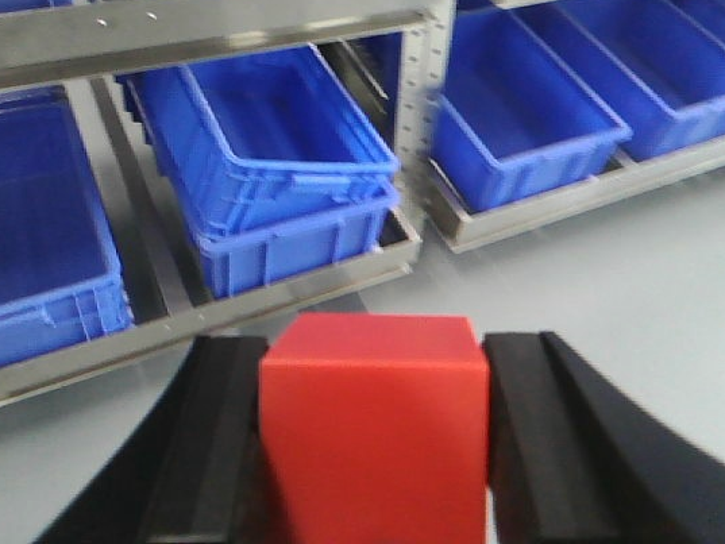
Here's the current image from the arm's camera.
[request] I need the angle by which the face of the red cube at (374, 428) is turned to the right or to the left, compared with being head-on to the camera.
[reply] 7° right.
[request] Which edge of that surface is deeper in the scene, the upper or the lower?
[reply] Lower.
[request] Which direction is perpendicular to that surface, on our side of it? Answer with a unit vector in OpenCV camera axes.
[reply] [0.07, 0.42, -0.90]
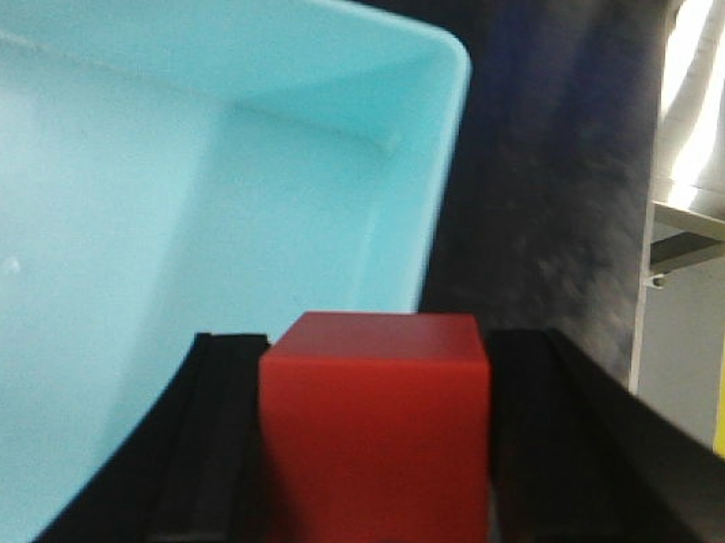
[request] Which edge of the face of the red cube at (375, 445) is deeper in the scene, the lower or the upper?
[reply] Lower.
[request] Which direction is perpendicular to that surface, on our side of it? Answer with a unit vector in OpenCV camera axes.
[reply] [0.04, 0.20, -0.98]
